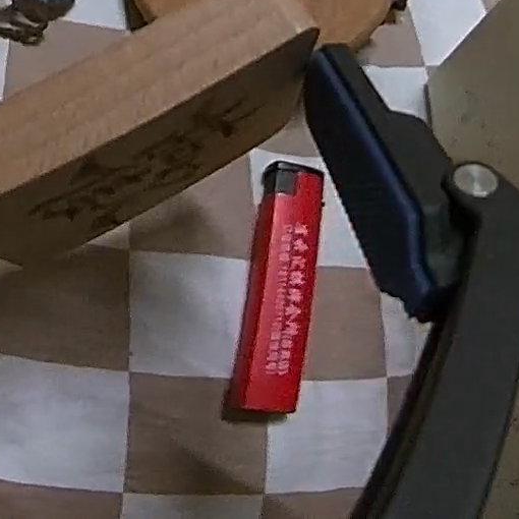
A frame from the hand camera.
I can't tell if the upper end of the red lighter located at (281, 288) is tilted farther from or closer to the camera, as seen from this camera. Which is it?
farther from the camera

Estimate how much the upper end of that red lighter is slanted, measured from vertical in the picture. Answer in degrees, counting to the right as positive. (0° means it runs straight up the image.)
7

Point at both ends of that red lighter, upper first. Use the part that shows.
(293, 162) and (264, 412)

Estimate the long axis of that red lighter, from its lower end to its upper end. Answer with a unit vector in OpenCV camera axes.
(0.08, -0.97, 0.23)

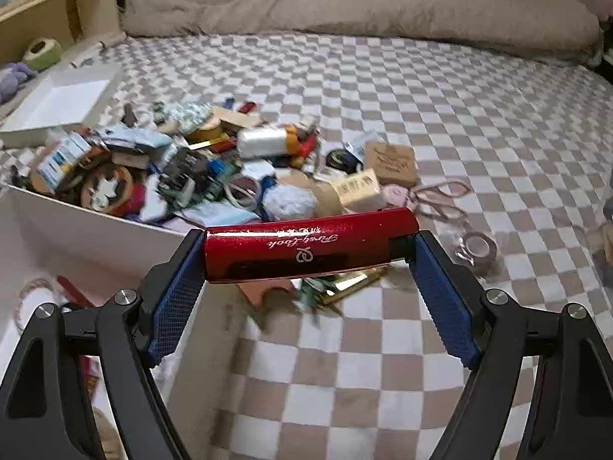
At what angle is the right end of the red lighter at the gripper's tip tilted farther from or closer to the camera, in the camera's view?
farther from the camera by 5 degrees

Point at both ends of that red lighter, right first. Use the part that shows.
(419, 231) and (203, 257)

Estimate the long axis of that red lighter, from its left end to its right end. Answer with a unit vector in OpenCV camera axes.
(0.99, -0.11, 0.06)

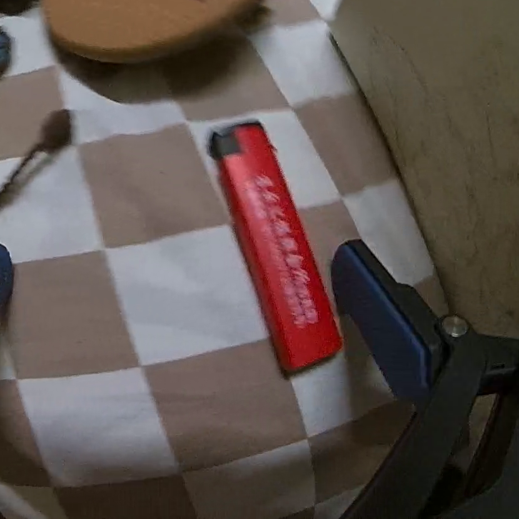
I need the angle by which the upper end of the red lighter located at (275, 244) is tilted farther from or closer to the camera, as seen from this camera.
farther from the camera by 6 degrees

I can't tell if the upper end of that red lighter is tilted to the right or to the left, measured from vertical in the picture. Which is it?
to the left

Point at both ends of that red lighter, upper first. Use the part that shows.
(231, 125) and (314, 364)

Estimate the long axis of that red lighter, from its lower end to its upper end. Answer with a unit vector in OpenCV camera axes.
(-0.32, -0.94, 0.08)

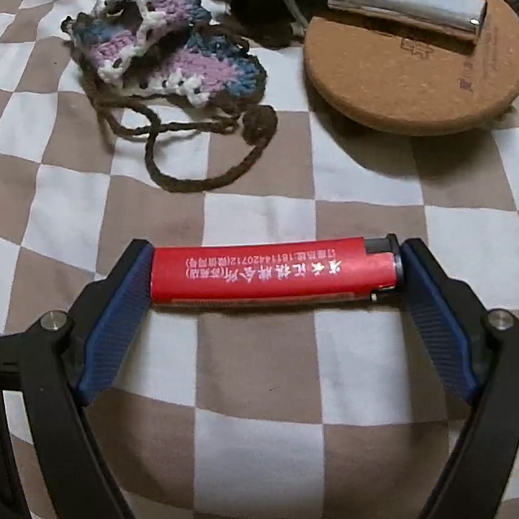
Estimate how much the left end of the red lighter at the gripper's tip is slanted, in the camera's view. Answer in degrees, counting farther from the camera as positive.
4

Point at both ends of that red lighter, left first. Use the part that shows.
(150, 271) and (401, 268)

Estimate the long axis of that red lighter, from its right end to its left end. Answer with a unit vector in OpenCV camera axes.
(-0.99, 0.01, 0.10)

